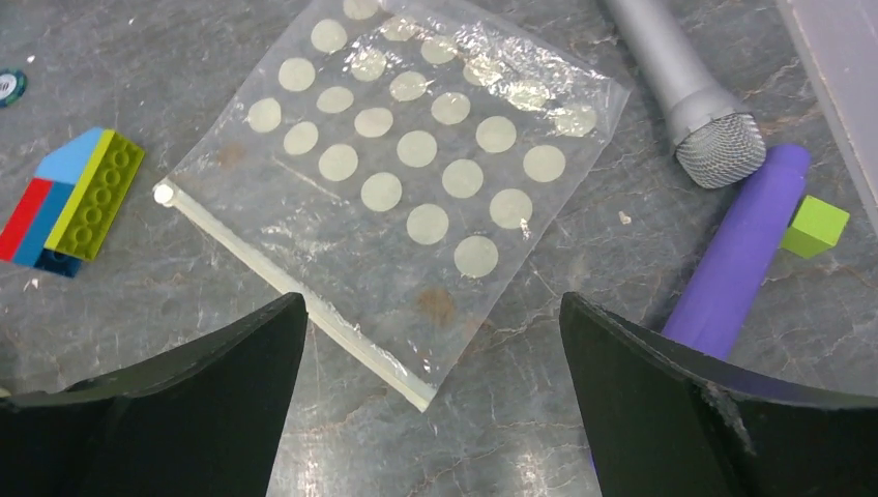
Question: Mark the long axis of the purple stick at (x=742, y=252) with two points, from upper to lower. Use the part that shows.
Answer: (x=797, y=145) and (x=692, y=349)

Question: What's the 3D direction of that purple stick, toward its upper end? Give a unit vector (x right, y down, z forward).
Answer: x=0.56, y=-0.80, z=0.22

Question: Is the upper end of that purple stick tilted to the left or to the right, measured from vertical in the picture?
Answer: Right.

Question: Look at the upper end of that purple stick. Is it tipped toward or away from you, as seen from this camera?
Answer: Away.

